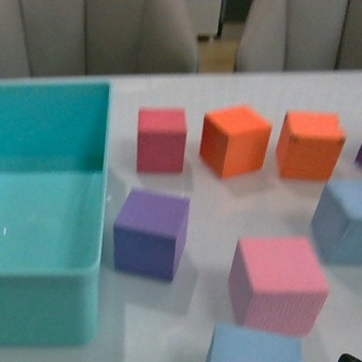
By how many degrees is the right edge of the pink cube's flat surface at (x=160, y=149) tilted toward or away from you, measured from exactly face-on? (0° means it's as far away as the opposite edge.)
away by 2°
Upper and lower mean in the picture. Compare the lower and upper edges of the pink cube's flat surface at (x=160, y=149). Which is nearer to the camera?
upper
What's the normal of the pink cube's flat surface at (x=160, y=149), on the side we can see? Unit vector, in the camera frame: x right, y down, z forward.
[0.06, 0.58, -0.81]
